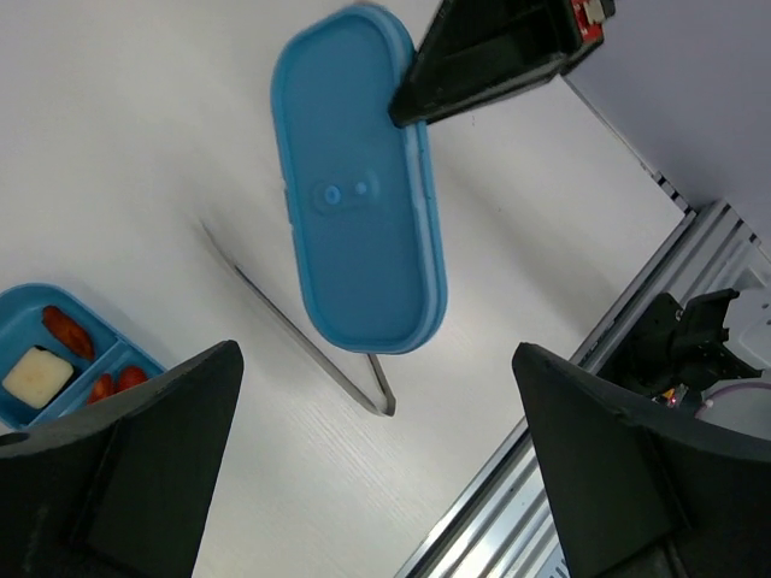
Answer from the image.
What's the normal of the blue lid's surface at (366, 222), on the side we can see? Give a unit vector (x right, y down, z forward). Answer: x=-0.58, y=0.18, z=-0.79
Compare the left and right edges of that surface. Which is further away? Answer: left
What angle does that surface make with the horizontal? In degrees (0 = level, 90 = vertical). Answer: 58 degrees
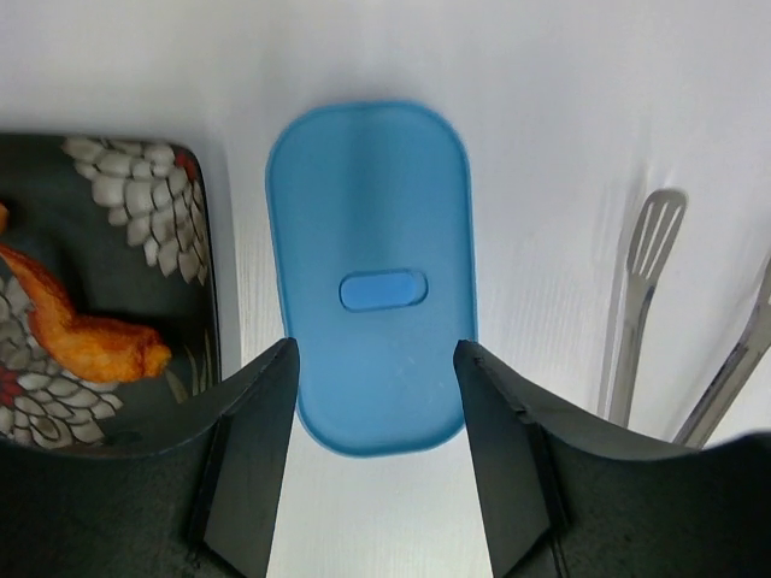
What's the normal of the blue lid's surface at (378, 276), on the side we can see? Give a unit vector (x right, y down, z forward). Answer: x=0.08, y=0.20, z=-0.98
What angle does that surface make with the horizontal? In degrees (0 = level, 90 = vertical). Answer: 1 degree
